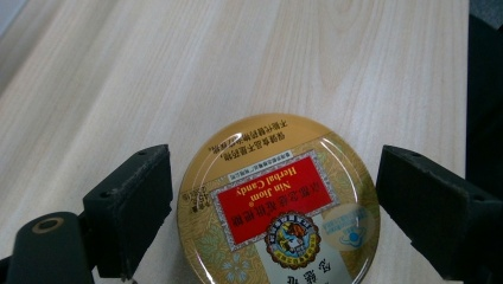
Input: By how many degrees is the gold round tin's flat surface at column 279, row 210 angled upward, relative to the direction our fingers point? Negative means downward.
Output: 34
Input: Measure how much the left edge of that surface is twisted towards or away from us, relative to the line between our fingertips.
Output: 0 deg
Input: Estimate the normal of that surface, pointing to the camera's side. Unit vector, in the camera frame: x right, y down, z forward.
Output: (0.00, -0.29, -0.96)
